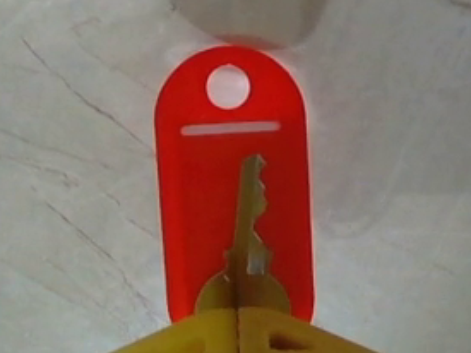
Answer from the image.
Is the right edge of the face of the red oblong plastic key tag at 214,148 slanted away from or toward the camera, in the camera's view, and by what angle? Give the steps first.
Normal (right, down, forward): (-0.03, 0.43, -0.90)
Result: 4 degrees toward the camera
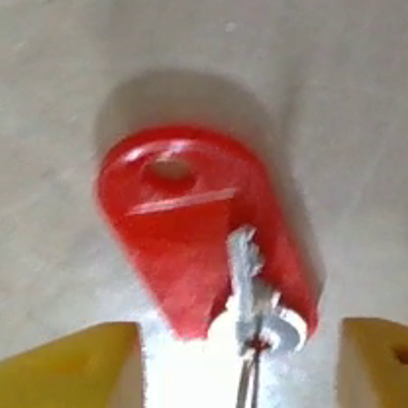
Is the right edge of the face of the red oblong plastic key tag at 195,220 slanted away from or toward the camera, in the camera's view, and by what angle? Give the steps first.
Normal (right, down, forward): (-0.06, 0.76, -0.65)
Result: 6 degrees toward the camera
